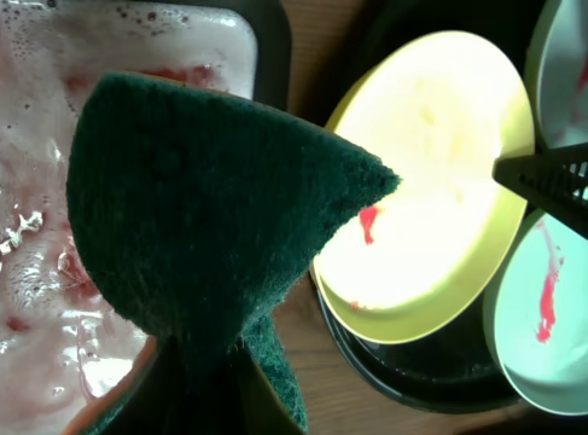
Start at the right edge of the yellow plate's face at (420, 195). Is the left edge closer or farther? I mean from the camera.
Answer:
closer
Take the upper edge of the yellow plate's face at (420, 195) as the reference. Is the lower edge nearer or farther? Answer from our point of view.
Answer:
farther
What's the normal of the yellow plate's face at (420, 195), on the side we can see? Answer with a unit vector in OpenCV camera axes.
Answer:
(0.46, 0.24, -0.85)
